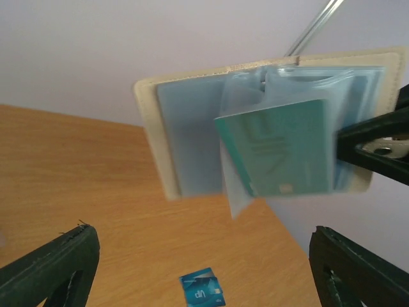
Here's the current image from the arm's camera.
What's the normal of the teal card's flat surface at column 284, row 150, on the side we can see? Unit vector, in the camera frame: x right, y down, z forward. x=-0.07, y=0.62, z=-0.78
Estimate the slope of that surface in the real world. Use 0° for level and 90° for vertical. 83°.
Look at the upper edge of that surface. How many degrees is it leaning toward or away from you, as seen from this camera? Toward me by 38°.
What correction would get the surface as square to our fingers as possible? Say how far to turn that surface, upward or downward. Turn it upward by 12°.
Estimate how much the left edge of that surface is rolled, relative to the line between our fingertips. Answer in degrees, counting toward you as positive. -3
